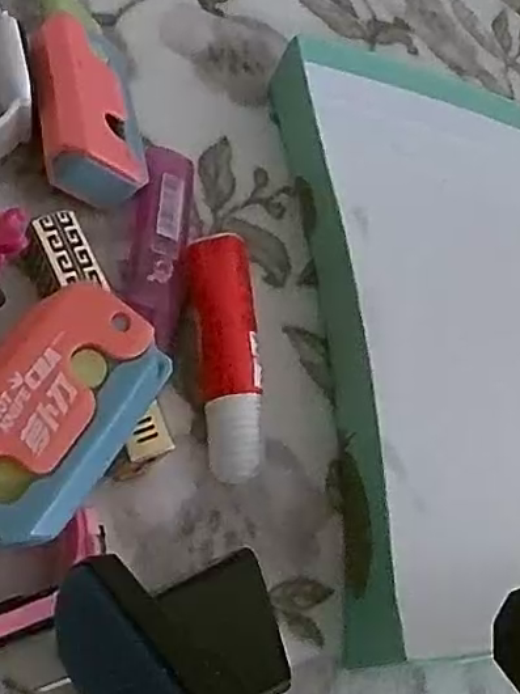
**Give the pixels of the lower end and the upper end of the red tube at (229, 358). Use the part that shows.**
(236, 482) and (214, 235)

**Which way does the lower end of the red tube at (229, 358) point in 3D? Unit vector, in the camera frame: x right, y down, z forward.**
[0.12, 0.97, -0.23]

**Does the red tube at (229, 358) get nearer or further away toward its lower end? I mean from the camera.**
Nearer

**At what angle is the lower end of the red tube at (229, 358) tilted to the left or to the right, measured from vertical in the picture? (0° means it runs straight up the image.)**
Right by 5°

